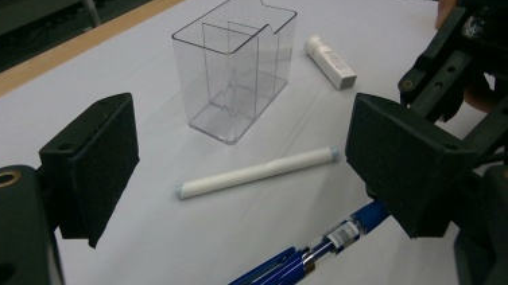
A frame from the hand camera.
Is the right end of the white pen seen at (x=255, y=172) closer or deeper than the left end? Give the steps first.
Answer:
Ends: right (x=338, y=151); left (x=175, y=192)
Axis, left to right (right, down, forward): [0.95, -0.23, 0.22]
Result: Deeper.
